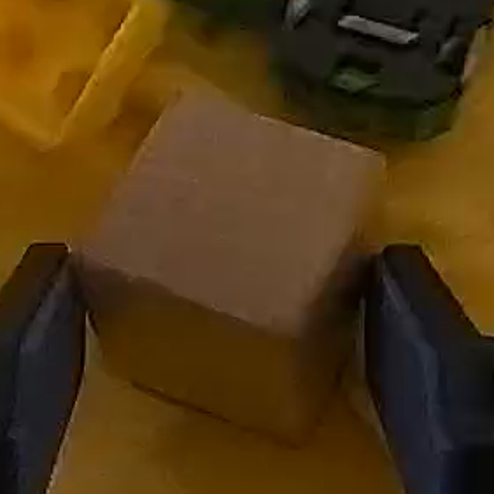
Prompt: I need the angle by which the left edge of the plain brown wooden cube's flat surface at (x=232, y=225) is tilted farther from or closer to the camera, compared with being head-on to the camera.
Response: farther by 3 degrees

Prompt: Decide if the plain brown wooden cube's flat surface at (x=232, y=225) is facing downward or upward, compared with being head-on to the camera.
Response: up

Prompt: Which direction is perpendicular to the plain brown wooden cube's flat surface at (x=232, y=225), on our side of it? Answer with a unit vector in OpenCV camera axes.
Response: (-0.04, -0.45, -0.89)

